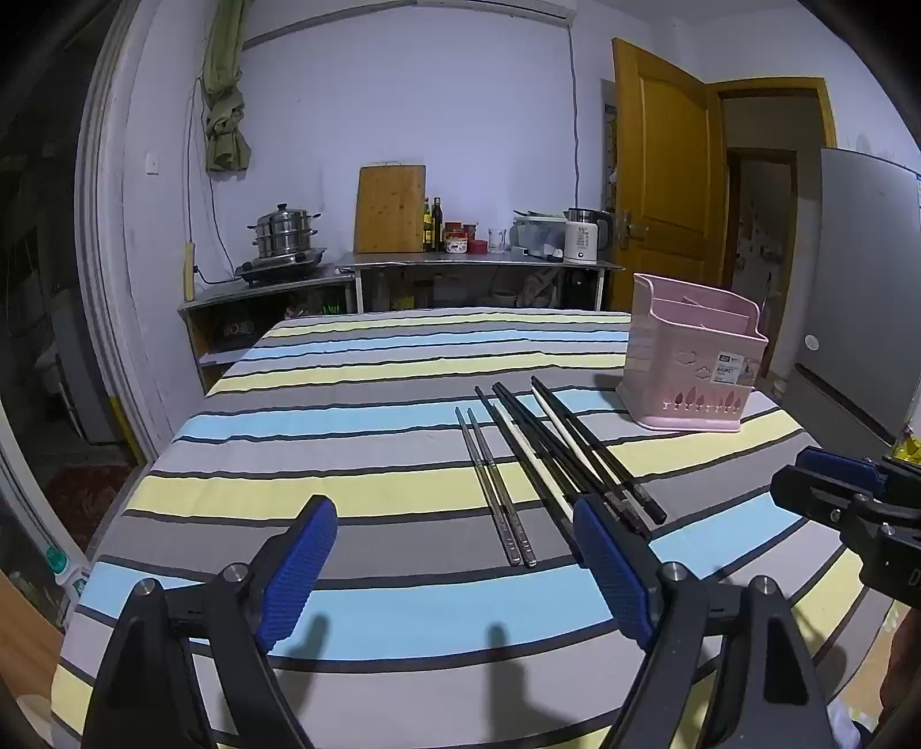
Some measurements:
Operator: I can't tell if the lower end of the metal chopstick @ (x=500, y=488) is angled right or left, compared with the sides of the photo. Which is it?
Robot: right
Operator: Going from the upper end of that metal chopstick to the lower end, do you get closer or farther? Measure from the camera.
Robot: closer
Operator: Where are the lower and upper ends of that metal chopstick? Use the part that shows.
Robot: (x=533, y=566) and (x=468, y=409)
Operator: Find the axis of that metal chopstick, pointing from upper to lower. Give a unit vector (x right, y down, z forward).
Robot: x=0.20, y=0.43, z=-0.88
